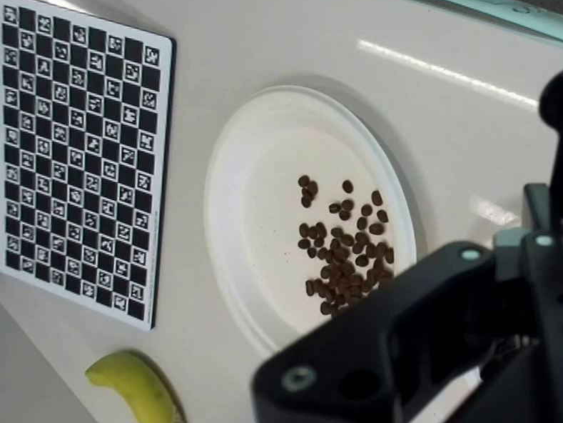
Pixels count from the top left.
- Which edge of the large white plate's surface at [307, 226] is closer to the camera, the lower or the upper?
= The upper edge.
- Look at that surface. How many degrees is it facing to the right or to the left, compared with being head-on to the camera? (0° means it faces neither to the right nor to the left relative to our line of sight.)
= 49° to the left.
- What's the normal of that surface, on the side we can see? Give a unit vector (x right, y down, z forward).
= x=-0.77, y=0.17, z=-0.61
